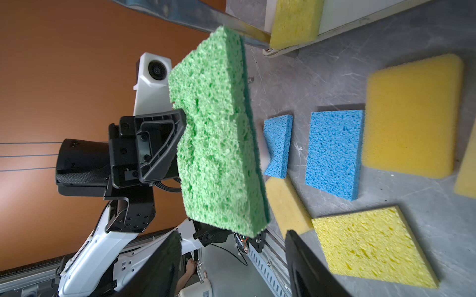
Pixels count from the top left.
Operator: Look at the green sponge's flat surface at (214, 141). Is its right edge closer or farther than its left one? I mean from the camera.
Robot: closer
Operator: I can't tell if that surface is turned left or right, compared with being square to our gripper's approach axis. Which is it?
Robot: left
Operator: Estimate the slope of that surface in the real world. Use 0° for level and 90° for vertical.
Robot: 19 deg
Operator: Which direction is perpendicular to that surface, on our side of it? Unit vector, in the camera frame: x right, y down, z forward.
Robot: (-0.64, 0.13, -0.76)
